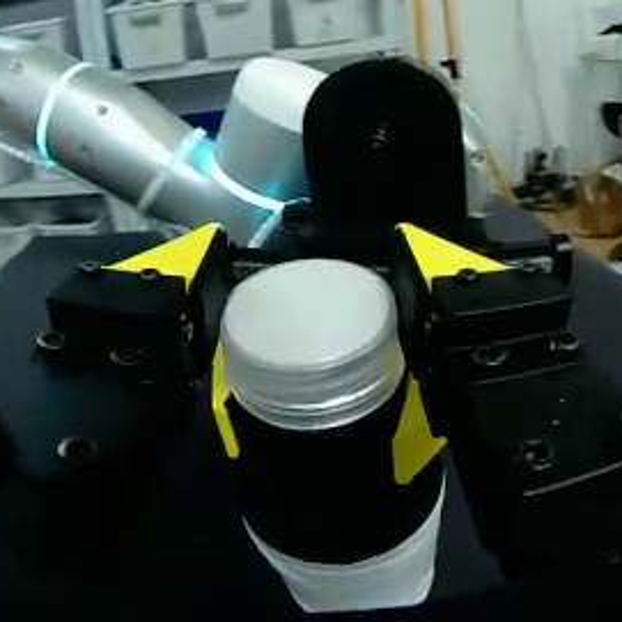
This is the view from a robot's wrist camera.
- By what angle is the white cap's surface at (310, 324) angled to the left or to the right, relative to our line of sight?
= 7° left
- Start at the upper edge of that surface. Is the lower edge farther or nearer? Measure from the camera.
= Nearer
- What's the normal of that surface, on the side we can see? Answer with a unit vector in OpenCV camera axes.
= [-0.10, -0.60, -0.80]
